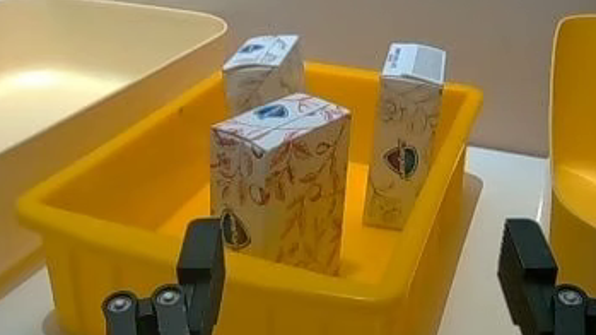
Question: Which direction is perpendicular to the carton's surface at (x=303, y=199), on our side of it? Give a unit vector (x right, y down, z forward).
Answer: x=0.75, y=0.34, z=-0.57

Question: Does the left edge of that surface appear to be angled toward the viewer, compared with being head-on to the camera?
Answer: yep

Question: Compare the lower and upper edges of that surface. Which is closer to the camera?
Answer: upper

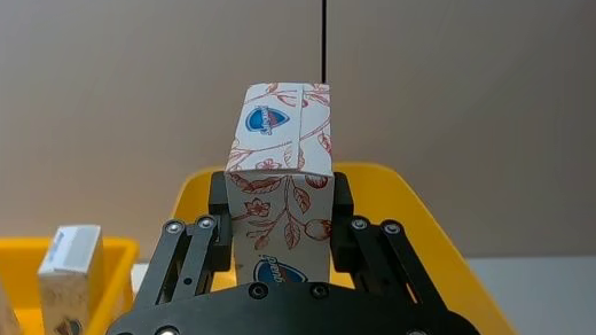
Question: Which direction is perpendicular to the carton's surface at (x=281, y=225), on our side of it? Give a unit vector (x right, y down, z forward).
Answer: x=-0.01, y=0.69, z=-0.73

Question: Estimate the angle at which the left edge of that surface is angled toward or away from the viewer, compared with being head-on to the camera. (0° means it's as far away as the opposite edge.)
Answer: away by 4°

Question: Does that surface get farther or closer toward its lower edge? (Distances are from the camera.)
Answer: farther

